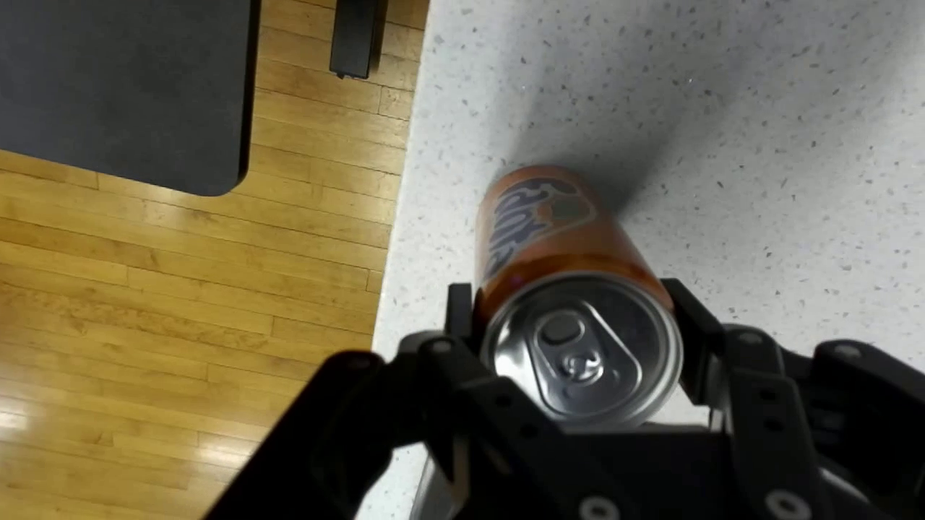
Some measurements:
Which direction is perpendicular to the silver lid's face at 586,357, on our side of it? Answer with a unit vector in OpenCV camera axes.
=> [-0.04, 0.21, -0.98]
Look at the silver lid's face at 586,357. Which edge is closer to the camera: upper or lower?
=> the upper edge
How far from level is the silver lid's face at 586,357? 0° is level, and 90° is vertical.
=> 12 degrees
